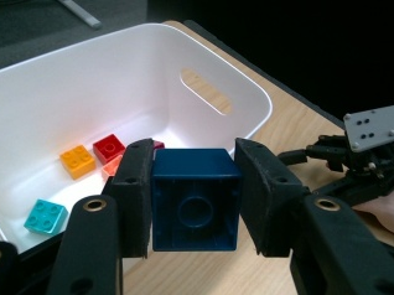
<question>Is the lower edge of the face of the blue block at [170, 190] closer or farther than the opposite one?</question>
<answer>farther</answer>
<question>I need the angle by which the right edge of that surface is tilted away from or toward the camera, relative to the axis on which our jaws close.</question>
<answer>away by 4 degrees</answer>
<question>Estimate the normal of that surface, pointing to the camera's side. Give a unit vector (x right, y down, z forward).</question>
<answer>(0.18, 0.28, -0.94)</answer>
